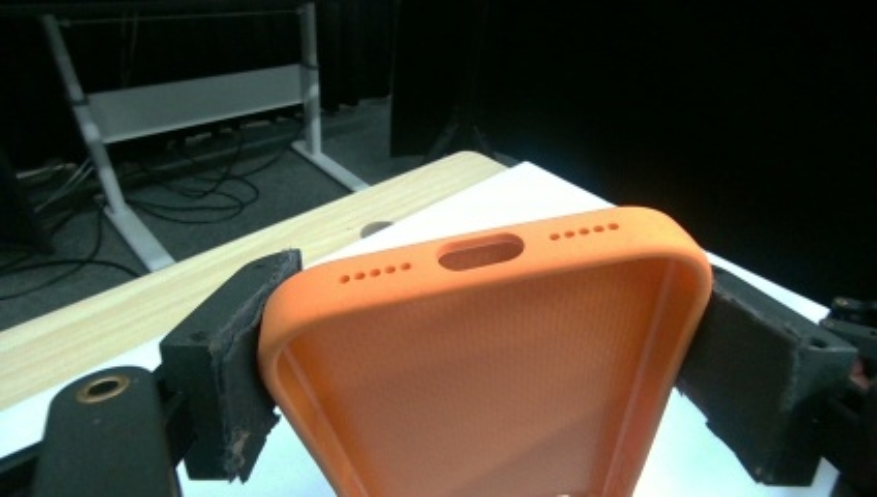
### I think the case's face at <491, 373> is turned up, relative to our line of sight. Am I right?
no

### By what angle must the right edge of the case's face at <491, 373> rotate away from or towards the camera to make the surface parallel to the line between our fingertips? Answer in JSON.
{"turn": "towards", "degrees": 7}

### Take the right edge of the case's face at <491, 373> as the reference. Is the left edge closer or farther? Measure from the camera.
closer

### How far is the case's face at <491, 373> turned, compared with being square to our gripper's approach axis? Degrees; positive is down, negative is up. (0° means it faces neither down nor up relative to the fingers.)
19

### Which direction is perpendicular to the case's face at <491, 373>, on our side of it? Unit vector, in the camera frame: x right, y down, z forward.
(0.13, 0.60, -0.79)

